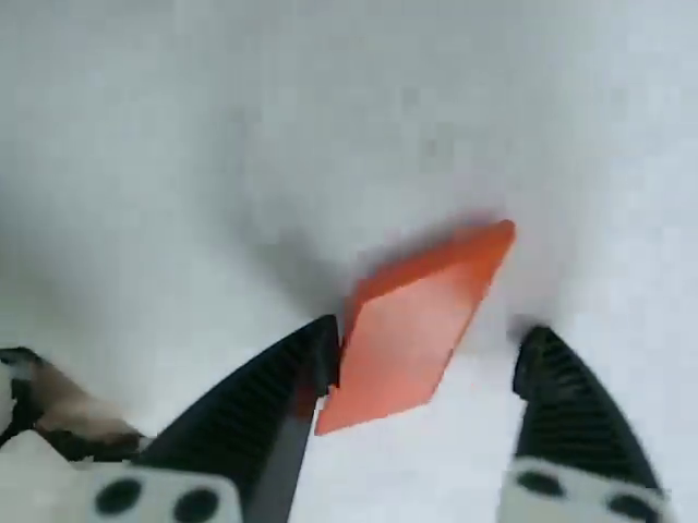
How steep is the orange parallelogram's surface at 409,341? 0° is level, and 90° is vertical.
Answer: 3 deg
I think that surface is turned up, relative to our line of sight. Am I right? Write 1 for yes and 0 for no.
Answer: 0
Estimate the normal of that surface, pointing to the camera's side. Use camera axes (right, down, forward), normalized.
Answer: x=-0.04, y=0.53, z=-0.85
